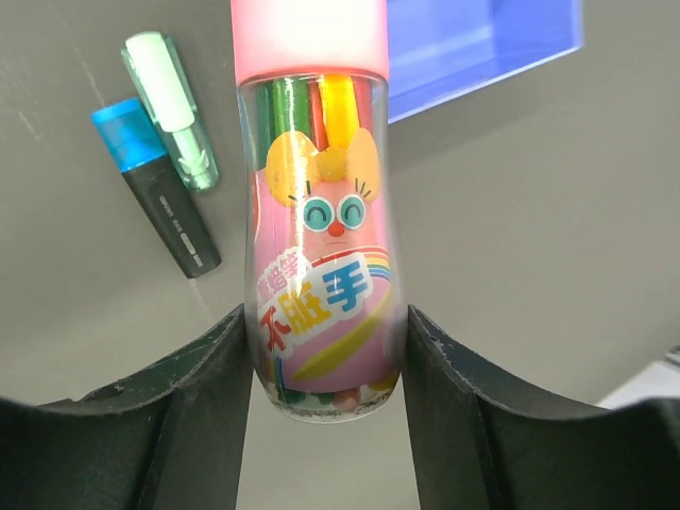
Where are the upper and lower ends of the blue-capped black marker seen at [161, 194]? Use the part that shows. [111, 105] and [205, 273]
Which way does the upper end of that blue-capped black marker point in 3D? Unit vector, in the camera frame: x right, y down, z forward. x=-0.34, y=-0.85, z=-0.41
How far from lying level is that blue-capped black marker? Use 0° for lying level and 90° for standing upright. 1°
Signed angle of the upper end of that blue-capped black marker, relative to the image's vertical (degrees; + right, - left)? -30
